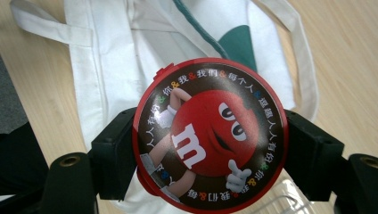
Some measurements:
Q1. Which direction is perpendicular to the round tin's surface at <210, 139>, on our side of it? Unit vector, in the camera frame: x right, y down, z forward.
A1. (0.03, 0.04, -1.00)

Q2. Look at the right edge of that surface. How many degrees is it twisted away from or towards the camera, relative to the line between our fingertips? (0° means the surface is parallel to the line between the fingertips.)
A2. away by 1 deg

